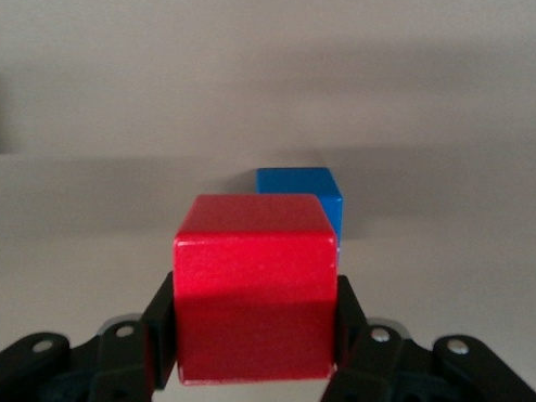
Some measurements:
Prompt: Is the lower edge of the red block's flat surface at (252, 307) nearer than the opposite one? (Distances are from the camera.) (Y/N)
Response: N

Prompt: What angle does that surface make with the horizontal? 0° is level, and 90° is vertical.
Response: 14°

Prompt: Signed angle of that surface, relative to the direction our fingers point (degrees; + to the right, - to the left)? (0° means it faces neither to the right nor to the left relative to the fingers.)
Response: 2

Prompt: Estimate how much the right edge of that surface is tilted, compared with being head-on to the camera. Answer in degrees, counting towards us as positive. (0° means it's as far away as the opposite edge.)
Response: 3

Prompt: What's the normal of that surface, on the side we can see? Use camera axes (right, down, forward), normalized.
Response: [-0.02, 0.19, -0.98]

